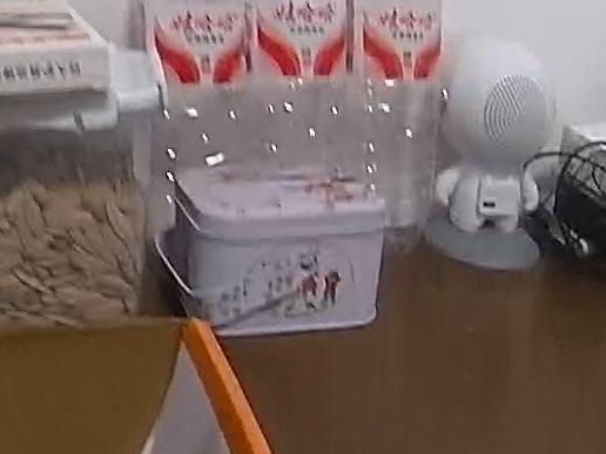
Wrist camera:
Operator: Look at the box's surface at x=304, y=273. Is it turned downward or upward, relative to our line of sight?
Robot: Downward
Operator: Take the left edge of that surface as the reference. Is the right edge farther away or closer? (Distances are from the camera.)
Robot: Farther away
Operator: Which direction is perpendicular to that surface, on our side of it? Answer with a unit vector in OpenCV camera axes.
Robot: (0.41, 0.29, -0.87)
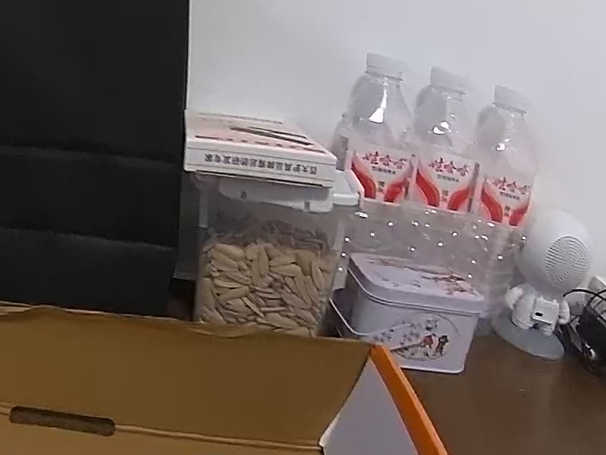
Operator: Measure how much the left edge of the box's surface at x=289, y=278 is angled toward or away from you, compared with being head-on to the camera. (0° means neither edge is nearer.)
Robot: 1 degree toward me
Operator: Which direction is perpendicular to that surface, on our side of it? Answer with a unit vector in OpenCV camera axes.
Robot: (0.04, 0.27, -0.96)
